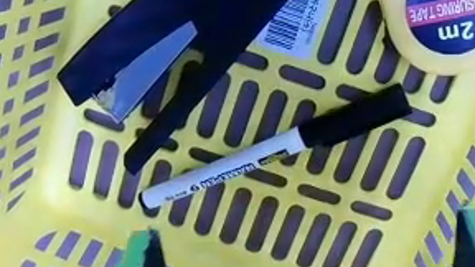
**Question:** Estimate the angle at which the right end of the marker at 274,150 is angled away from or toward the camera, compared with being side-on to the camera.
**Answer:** 15° toward.

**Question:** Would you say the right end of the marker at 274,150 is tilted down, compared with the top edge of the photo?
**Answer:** No.

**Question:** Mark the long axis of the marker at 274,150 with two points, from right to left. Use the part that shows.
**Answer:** 406,97 and 140,201

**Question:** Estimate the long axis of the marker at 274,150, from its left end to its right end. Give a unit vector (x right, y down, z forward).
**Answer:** [0.89, -0.36, -0.28]

